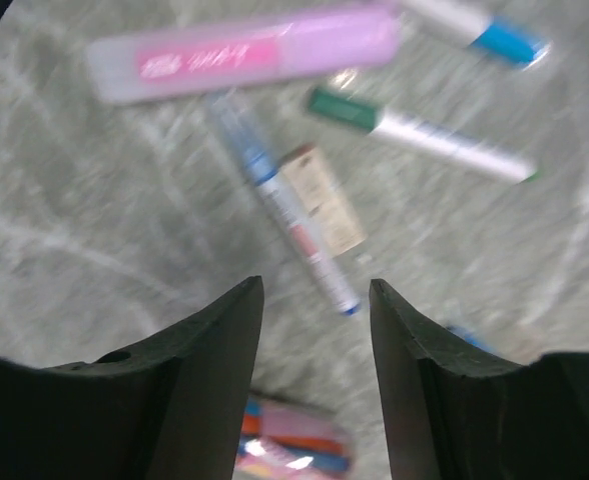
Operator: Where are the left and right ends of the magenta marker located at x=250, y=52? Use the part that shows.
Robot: x=91, y=77 and x=397, y=30
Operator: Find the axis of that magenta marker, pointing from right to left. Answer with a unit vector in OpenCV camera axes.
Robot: (-0.98, 0.18, 0.02)
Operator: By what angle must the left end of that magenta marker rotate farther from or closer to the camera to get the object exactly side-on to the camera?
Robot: Turn it 3 degrees closer to the camera.
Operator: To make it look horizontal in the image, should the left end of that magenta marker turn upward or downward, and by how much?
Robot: Turn it 9 degrees upward.
